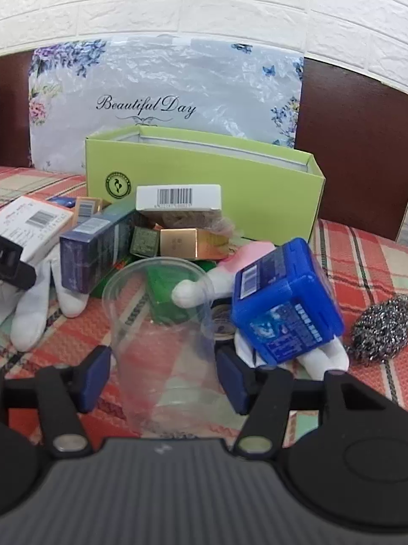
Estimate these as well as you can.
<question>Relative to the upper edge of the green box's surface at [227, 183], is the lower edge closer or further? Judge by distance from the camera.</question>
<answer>Further</answer>
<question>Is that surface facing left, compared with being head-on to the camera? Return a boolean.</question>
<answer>True</answer>
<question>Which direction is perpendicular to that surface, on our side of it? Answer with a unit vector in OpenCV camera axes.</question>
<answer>(-0.25, 0.52, -0.81)</answer>
